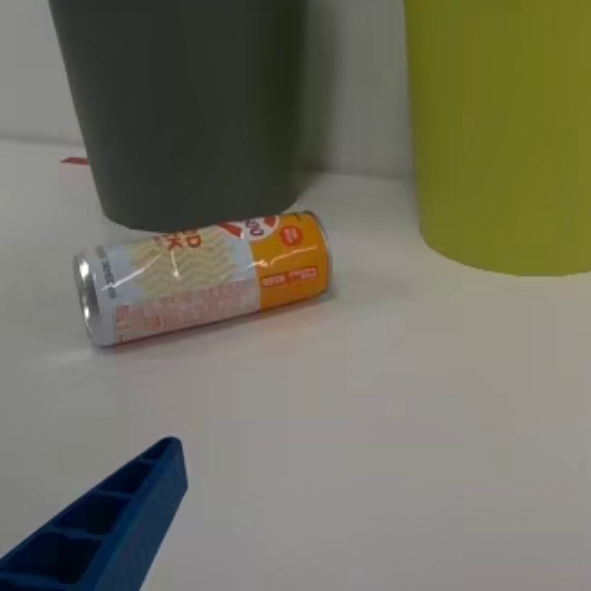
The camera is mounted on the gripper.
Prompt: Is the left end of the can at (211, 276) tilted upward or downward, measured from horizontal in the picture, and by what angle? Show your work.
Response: Ends: left (81, 307); right (329, 248)
Result: down by 13 degrees

